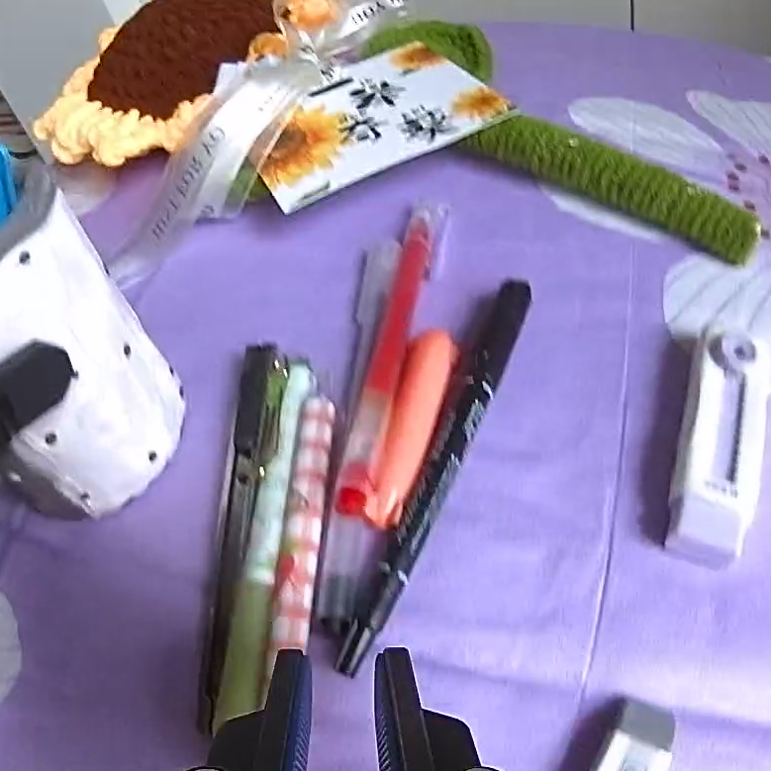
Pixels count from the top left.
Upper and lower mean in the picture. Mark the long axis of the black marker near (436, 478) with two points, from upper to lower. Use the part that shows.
(523, 281) and (344, 674)
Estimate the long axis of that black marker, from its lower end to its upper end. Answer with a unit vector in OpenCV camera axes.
(0.41, -0.78, 0.48)
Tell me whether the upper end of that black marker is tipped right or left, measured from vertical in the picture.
Right
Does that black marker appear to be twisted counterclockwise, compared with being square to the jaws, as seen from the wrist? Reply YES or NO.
NO
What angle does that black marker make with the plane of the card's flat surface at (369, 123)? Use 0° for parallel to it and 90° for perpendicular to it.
5°
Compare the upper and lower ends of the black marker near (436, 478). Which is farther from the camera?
The upper end
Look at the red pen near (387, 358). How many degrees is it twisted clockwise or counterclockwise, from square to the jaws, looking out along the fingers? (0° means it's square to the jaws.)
Clockwise by 18°
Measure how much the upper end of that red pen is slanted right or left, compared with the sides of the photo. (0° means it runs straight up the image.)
Right by 15°
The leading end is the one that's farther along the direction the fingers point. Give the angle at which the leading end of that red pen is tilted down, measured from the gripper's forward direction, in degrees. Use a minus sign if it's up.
-47
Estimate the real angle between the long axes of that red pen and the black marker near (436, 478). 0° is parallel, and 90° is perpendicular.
15°
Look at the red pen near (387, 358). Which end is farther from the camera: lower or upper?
The upper end
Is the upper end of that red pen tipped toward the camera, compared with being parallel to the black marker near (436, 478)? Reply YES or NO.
NO
